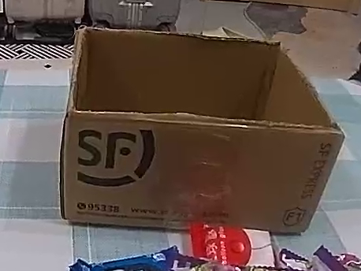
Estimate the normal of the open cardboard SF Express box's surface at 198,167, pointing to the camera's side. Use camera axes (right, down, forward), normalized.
[0.08, 0.55, -0.83]
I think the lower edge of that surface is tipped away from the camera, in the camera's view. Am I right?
Yes.
